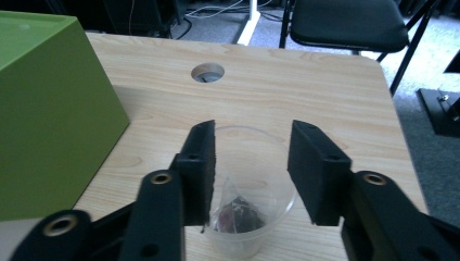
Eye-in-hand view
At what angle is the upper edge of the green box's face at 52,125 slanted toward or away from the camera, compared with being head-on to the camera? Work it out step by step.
Normal (right, down, forward): x=0.97, y=0.15, z=-0.17
Result: 11° toward the camera
